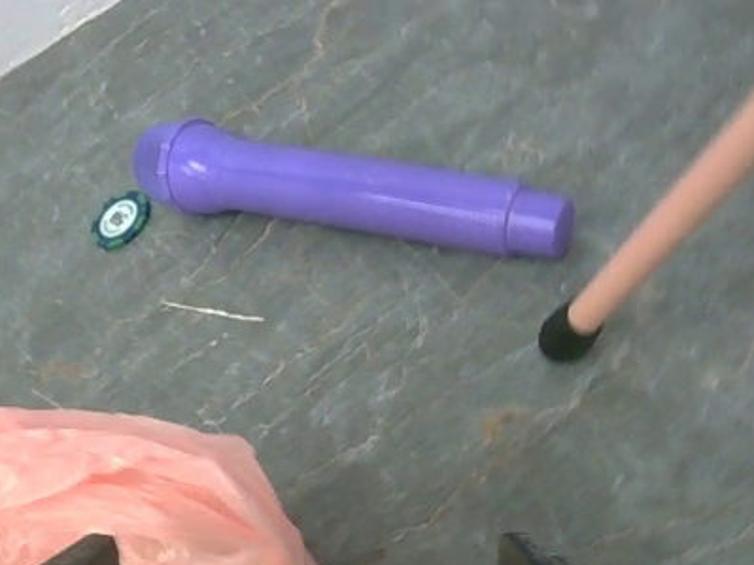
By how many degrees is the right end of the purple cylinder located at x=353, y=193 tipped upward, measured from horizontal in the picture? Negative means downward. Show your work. Ends: right x=572, y=231; left x=133, y=156
Result: -10
